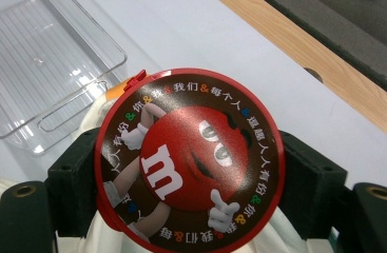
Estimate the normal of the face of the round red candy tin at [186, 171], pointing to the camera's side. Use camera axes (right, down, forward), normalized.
[0.15, -0.05, -0.99]

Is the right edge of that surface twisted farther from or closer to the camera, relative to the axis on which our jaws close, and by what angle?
Farther from the camera by 1°.

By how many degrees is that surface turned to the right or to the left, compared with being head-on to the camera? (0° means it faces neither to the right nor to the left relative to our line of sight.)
To the right by 7°.

